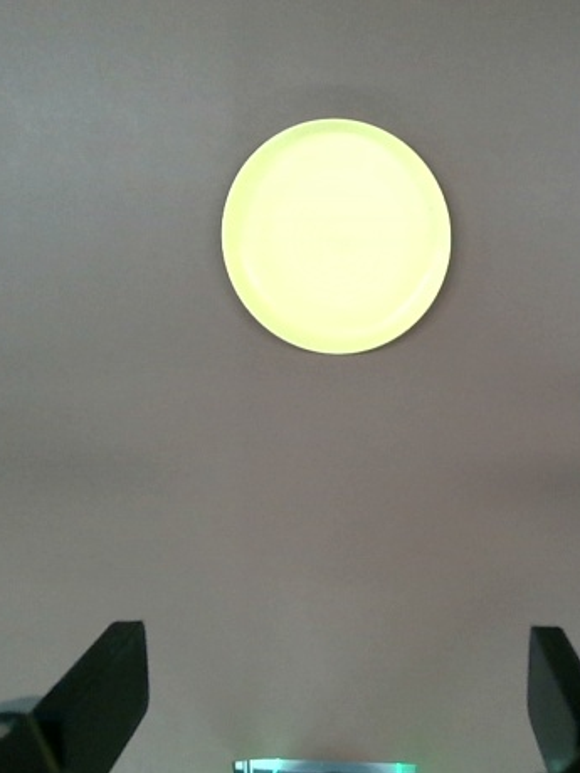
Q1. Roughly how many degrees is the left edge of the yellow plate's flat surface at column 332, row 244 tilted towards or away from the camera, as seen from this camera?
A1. Away from the camera by 5 degrees

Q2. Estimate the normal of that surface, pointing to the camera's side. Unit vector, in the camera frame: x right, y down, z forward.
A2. x=-0.15, y=0.24, z=-0.96

